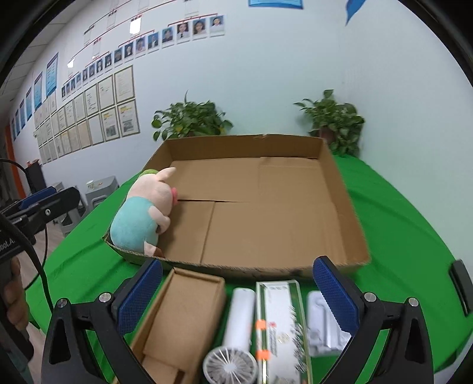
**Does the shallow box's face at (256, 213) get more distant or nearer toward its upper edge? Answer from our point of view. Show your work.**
Normal (right, down, forward): [-0.06, -0.73, -0.68]
Result: more distant

